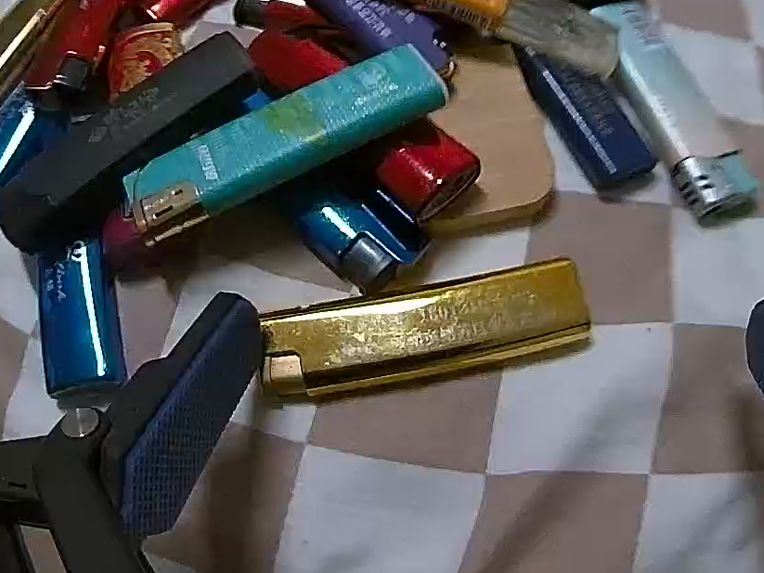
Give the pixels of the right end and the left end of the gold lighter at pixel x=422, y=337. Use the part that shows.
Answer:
x=586, y=298 and x=256, y=364
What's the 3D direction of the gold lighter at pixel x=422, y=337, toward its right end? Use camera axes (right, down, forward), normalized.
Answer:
[0.98, -0.19, 0.04]
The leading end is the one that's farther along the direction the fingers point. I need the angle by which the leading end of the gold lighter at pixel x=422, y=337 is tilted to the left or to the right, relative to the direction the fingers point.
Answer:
right by 72 degrees
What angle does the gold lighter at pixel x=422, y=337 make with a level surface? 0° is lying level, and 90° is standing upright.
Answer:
1 degree
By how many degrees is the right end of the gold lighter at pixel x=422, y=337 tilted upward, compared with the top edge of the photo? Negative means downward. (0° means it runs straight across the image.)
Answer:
11
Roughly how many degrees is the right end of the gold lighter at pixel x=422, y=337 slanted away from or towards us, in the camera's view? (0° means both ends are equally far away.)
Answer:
away by 5 degrees
